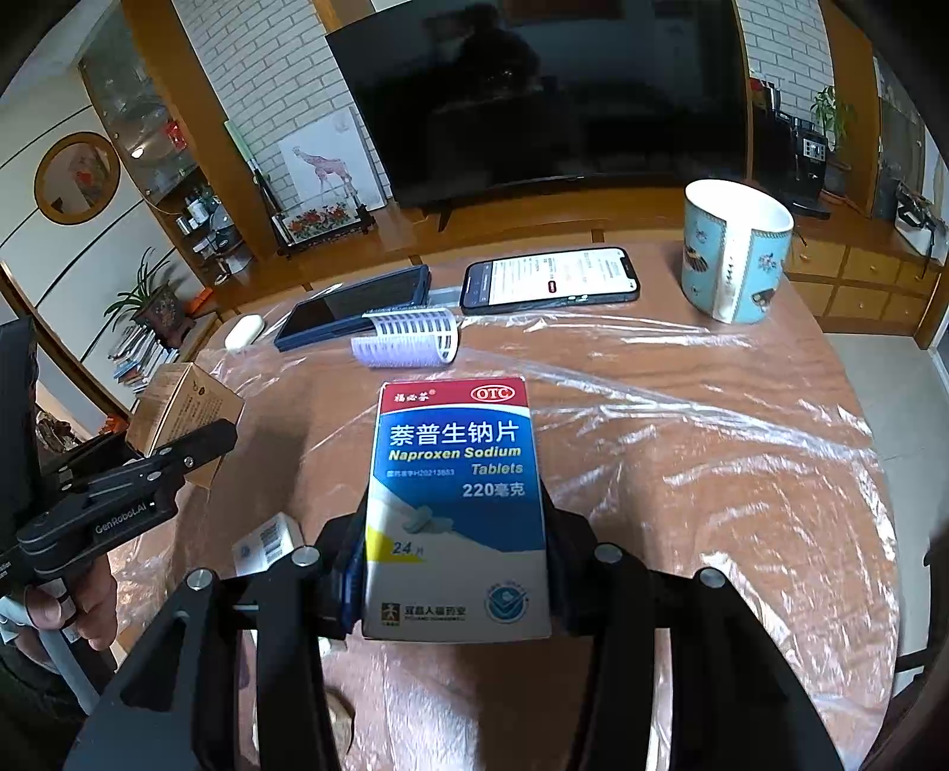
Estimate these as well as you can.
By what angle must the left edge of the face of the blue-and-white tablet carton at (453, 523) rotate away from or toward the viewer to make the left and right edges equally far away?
Turn it 4° toward the viewer.
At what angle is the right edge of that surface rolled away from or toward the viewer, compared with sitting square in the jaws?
4° toward.
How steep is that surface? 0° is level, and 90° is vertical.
14°.
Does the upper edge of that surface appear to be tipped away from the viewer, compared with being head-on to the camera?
Yes.
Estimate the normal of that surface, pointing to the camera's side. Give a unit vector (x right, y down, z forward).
x=-0.02, y=-0.59, z=-0.80
